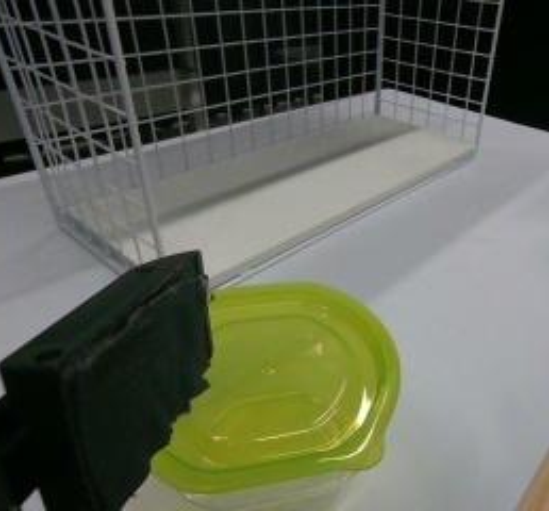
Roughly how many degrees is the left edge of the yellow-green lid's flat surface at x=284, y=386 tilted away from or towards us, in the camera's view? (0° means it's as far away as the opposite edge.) away from us by 2 degrees
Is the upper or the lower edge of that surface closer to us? the lower edge
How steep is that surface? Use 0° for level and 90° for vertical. 3 degrees
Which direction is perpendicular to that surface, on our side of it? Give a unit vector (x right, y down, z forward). [-0.03, -0.80, -0.60]
